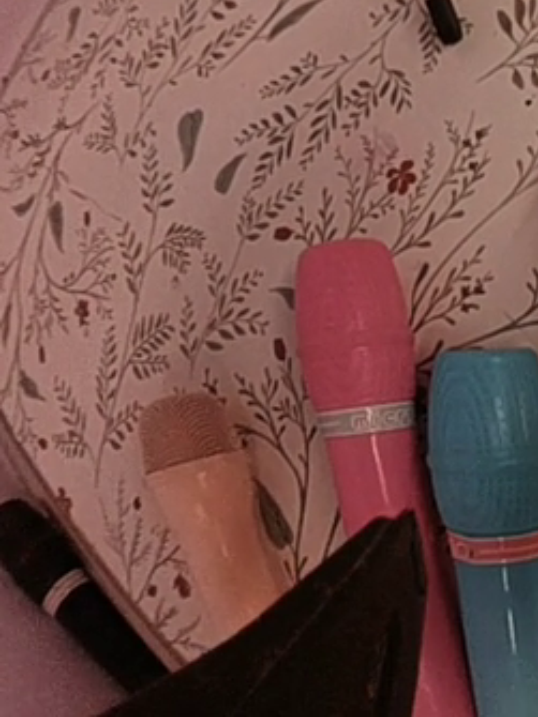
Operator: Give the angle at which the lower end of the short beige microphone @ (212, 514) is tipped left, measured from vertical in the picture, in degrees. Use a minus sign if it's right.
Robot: -20
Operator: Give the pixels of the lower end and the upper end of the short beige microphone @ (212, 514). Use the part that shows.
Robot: (259, 629) and (174, 396)
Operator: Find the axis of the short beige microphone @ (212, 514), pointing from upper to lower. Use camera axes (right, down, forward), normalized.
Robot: [0.27, 0.96, -0.06]
